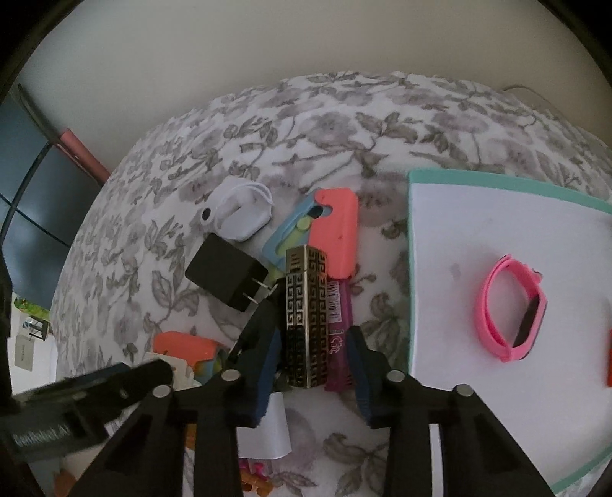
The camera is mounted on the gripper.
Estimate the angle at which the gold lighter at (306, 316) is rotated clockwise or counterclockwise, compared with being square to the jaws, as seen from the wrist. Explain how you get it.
Ends: upper (307, 245); lower (306, 387)
Axis, lower to upper (right, down, forward): x=0.01, y=-0.96, z=0.28
Fingers: x=0.02, y=-0.17, z=0.99
Result: 0 degrees.
